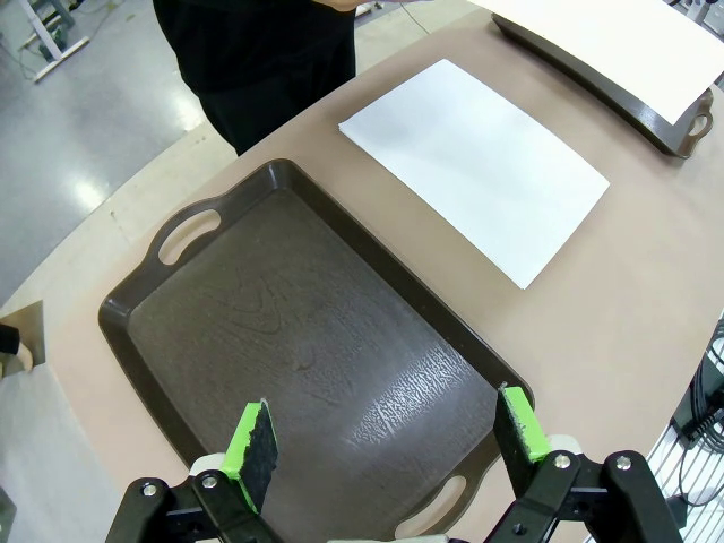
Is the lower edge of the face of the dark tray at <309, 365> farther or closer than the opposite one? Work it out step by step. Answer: Normal (right, down, forward): (-0.03, -0.36, -0.93)
Result: Closer
